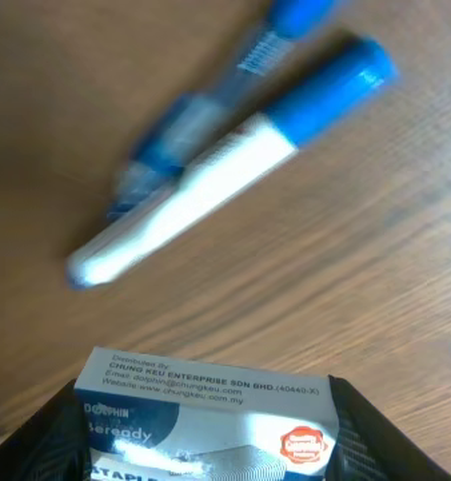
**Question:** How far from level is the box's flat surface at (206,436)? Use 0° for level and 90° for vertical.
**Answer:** 4 degrees

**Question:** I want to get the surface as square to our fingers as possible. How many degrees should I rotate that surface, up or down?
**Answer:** Turn it down by 3 degrees

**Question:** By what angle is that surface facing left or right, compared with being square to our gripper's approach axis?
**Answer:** Left by 5 degrees

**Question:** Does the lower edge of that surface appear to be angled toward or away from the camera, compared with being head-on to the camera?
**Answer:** Away

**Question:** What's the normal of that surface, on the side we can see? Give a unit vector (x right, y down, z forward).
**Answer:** [-0.05, 0.36, -0.93]

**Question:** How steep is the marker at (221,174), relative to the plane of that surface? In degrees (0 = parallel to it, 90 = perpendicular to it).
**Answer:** 4 degrees

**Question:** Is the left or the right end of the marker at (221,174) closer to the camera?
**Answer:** Right

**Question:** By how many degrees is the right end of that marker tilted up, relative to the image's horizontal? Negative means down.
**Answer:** 36

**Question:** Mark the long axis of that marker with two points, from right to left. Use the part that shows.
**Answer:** (387,55) and (70,283)

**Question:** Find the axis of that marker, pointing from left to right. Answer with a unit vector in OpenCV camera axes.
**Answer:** [0.79, -0.52, -0.32]

